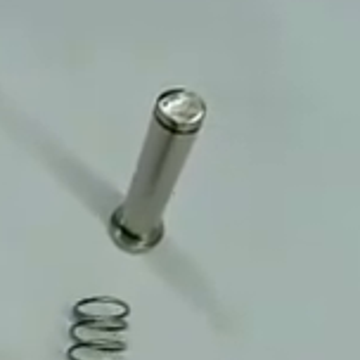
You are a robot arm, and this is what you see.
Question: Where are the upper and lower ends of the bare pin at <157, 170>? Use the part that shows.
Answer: <186, 89> and <127, 251>

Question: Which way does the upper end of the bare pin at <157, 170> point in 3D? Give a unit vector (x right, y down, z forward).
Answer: [0.25, -0.57, -0.78]

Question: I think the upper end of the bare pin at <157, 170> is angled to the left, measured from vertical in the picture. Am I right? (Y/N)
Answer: N

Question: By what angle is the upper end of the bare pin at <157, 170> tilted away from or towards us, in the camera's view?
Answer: 54° towards

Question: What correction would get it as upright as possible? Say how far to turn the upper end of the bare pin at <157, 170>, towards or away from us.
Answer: 0°

